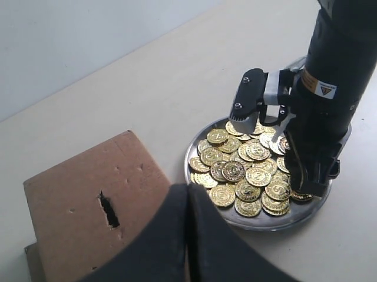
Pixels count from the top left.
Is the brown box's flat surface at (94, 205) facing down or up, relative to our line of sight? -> Up
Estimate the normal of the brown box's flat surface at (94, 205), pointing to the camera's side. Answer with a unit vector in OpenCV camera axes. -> [-0.11, -0.66, -0.74]
